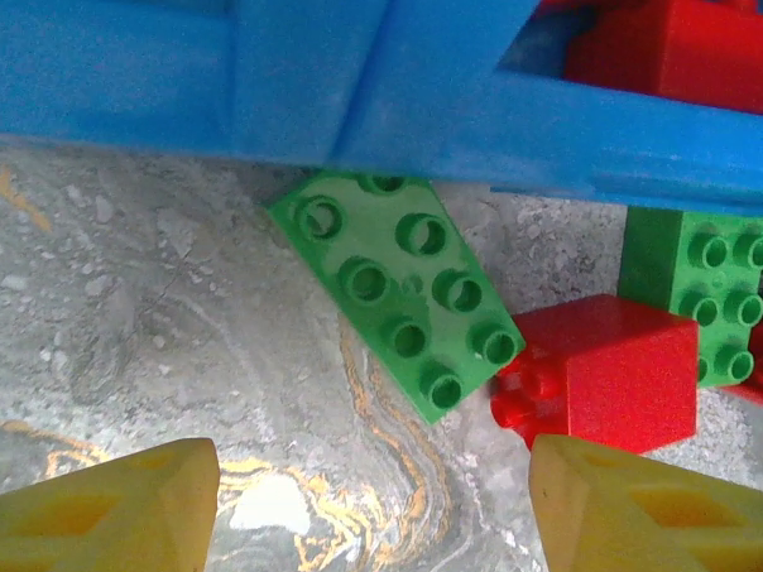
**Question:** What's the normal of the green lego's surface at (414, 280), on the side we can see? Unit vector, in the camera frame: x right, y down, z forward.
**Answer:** x=0.29, y=0.21, z=-0.93

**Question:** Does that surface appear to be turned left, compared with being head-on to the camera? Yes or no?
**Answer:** No.

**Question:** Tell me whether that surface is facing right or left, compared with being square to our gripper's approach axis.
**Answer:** Right.

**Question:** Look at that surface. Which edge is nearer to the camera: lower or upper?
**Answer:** Upper.

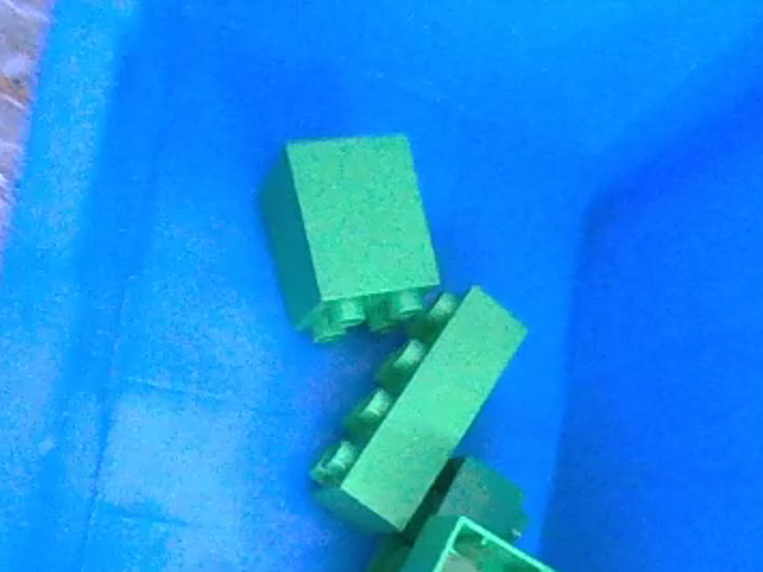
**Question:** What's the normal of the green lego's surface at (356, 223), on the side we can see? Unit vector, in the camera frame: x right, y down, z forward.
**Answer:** x=0.29, y=-0.28, z=-0.92

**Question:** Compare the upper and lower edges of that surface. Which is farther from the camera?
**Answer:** Upper.

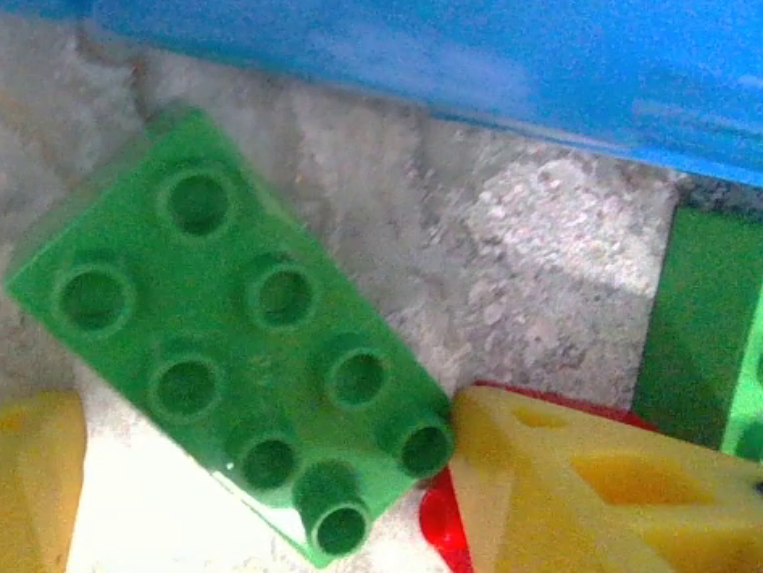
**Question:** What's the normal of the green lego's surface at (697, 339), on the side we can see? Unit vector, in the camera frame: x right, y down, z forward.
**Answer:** x=-0.89, y=0.00, z=-0.46

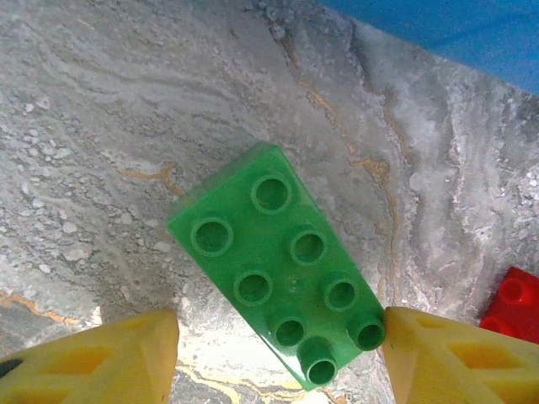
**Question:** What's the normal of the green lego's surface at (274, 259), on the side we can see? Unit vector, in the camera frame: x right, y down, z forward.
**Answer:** x=0.18, y=0.28, z=-0.94

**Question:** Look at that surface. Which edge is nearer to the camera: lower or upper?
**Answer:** Upper.

